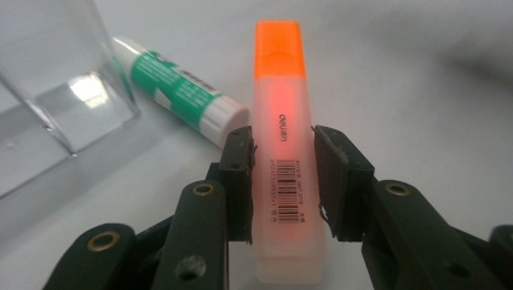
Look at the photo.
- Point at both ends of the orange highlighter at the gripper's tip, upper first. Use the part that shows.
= (x=275, y=19) and (x=291, y=283)
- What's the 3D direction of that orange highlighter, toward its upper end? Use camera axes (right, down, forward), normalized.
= [-0.01, -0.90, 0.44]
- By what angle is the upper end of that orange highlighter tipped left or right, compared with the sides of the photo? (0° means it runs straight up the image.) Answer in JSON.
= {"direction": "left", "degrees": 3}
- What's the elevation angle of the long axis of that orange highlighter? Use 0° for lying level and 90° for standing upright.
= 10 deg
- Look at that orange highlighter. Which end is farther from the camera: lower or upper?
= Upper
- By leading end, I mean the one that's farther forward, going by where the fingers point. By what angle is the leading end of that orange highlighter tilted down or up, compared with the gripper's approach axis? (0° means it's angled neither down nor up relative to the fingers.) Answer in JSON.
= {"direction": "up", "degrees": 47}
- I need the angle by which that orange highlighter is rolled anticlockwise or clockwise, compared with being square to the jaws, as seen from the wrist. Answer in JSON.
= {"direction": "anticlockwise", "degrees": 1}
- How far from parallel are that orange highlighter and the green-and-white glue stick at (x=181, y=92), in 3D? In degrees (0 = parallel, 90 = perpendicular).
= 51 deg
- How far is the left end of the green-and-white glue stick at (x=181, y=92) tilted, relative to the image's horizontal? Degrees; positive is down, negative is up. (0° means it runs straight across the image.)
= -35
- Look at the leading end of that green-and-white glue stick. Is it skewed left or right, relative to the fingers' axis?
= Left
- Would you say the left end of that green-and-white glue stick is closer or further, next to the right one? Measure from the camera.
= Further
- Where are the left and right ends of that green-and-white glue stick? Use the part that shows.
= (x=111, y=44) and (x=239, y=133)
